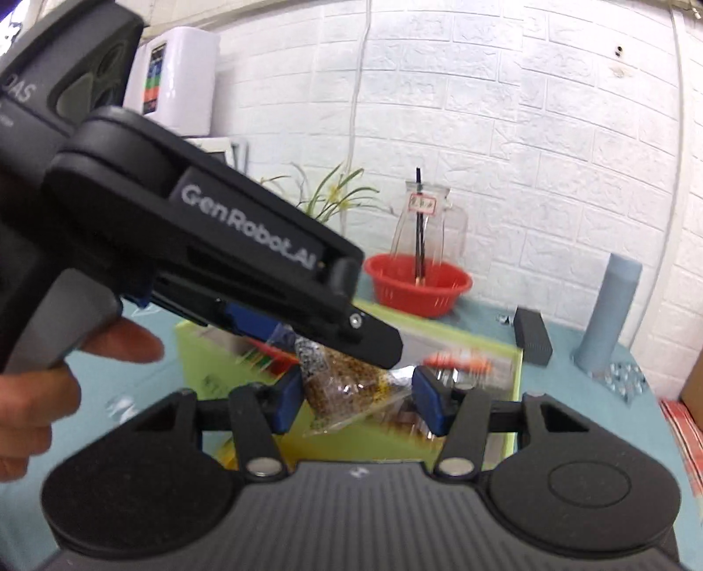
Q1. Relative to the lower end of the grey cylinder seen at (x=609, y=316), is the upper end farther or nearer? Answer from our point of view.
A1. nearer

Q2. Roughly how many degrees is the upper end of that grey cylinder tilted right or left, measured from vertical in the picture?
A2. right by 19 degrees

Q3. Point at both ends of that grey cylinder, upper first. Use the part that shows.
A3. (x=626, y=257) and (x=586, y=372)

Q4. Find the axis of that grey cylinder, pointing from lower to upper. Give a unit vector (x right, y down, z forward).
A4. (0.10, -0.94, -0.33)

